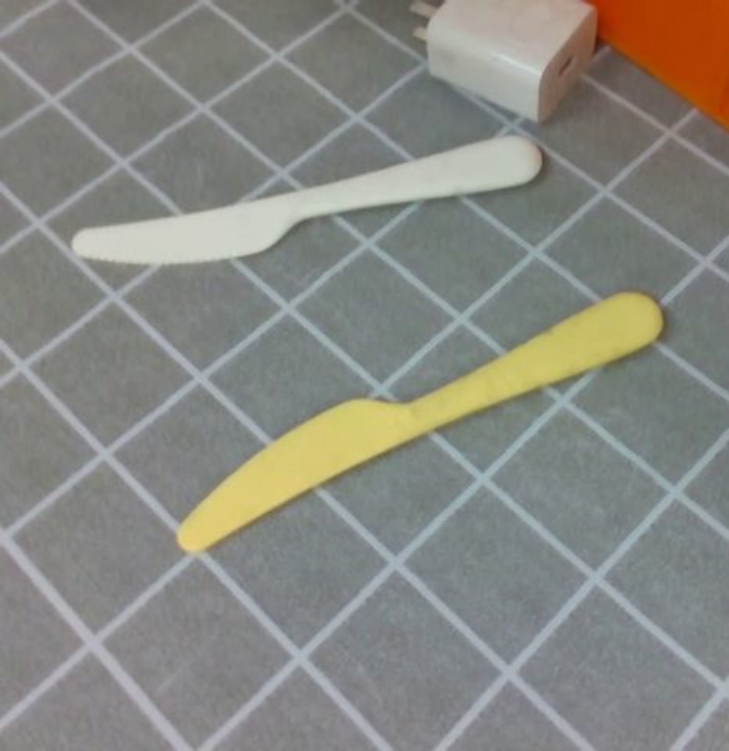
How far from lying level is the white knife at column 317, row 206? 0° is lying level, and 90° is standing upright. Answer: 1°
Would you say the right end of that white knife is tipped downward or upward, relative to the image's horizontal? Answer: up
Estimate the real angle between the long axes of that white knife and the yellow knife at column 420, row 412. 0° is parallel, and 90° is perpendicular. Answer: 9°
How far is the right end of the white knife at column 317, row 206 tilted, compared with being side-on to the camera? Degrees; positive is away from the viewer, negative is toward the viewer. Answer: -2
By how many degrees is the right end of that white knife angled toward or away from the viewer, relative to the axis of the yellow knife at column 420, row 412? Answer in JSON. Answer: {"direction": "toward", "degrees": 6}
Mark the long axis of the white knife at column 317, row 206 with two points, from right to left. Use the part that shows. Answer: column 539, row 149 and column 78, row 265
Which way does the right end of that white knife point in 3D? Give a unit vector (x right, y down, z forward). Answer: [0.96, -0.27, -0.03]
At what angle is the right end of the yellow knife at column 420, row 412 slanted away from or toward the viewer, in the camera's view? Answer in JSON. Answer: {"direction": "away", "degrees": 6}
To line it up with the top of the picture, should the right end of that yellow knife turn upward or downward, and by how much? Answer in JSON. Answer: {"turn": "down", "degrees": 23}
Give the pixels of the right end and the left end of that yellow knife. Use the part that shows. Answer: column 660, row 309 and column 168, row 520
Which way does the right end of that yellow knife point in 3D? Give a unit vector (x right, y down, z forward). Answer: [0.92, -0.39, 0.05]
